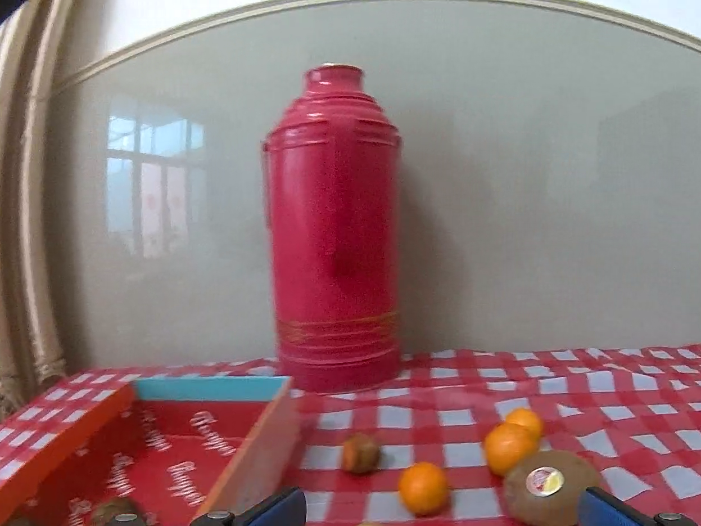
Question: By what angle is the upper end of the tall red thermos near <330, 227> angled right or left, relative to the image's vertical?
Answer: Left by 2°

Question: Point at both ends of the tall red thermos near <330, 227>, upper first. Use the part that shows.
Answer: <331, 64> and <342, 392>

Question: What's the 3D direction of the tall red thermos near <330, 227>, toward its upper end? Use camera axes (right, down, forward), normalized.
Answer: x=-0.05, y=-0.99, z=-0.12

